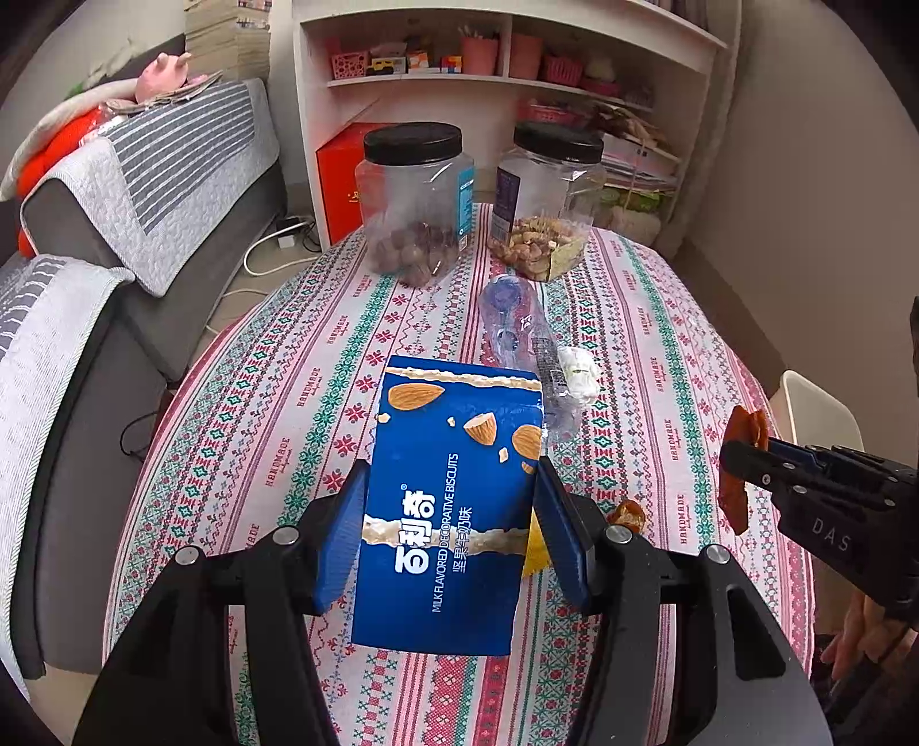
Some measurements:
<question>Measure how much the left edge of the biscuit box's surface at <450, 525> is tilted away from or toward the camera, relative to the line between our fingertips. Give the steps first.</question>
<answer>Normal (right, down, forward): x=0.09, y=-0.31, z=-0.95
Line between the fingertips: x=1.00, y=0.01, z=0.03
Result: 3 degrees toward the camera</answer>
